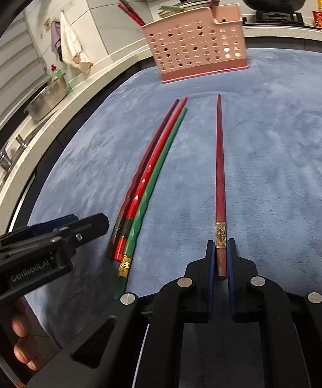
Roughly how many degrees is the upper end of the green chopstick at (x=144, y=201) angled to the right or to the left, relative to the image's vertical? to the right by 20°
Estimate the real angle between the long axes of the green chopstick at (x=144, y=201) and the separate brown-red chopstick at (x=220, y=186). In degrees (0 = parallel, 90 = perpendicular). 8°
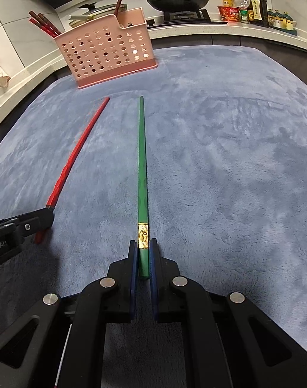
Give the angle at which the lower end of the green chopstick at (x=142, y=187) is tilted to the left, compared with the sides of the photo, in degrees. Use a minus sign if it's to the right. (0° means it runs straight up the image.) -1
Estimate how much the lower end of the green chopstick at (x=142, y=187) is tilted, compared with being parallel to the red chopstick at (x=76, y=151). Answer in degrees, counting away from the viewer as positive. -5
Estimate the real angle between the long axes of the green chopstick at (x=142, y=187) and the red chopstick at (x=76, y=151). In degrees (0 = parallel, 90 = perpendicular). 12°
